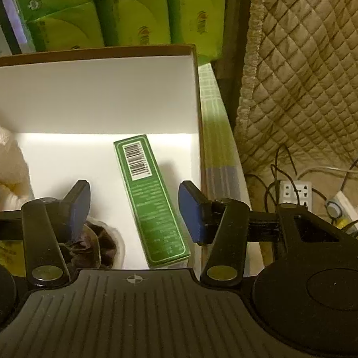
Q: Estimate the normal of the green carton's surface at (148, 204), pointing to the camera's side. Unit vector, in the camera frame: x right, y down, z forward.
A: [-0.01, -0.51, -0.86]
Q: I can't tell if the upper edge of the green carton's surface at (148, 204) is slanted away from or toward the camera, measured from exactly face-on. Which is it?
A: away from the camera
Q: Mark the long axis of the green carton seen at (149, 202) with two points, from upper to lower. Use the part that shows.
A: (131, 137) and (167, 266)
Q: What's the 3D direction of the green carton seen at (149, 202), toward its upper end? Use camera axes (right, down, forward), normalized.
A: [-0.30, -0.82, 0.49]
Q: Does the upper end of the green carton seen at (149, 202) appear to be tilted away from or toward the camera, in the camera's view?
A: away from the camera
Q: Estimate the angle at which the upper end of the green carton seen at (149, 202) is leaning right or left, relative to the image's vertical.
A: left by 16°
